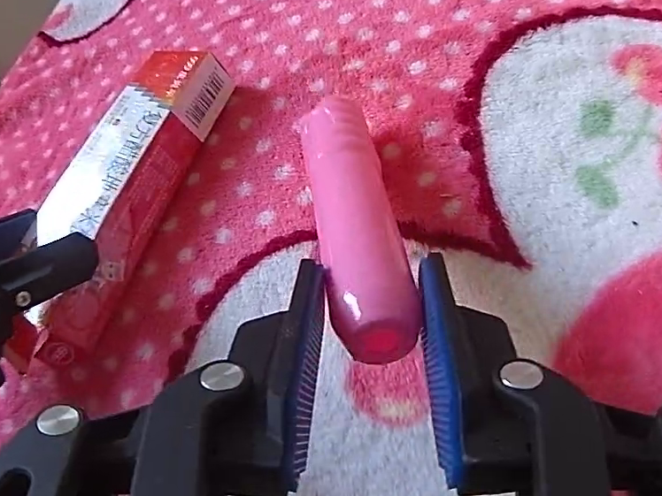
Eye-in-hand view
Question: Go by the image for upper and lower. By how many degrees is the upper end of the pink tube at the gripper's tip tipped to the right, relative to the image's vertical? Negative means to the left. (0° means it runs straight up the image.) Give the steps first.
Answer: Ends: upper (325, 96); lower (389, 362)
Result: -13

